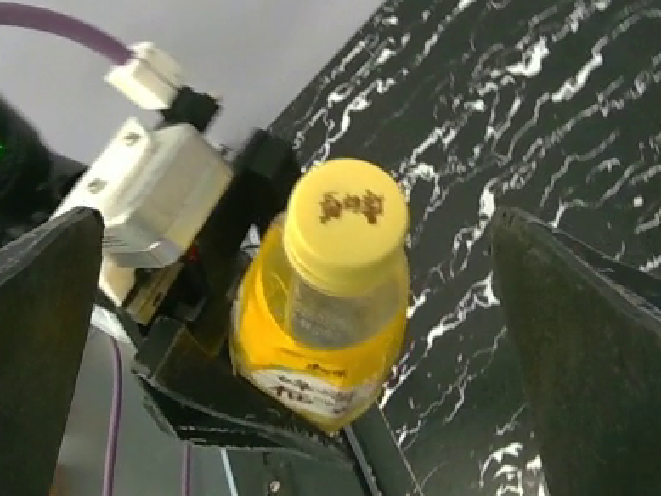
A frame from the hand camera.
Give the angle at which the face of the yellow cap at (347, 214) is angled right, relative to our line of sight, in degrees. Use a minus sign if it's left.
0

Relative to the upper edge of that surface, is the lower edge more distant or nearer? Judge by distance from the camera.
nearer

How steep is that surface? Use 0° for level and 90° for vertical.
39°

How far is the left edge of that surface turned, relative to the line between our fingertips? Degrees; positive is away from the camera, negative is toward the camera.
3

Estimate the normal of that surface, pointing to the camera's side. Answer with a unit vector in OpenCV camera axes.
[-0.03, -0.31, -0.95]

